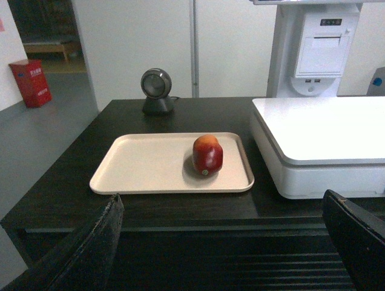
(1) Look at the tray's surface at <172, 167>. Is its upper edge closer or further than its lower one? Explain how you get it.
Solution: Normal (right, down, forward): (-0.04, -0.87, -0.49)
Result: Further.
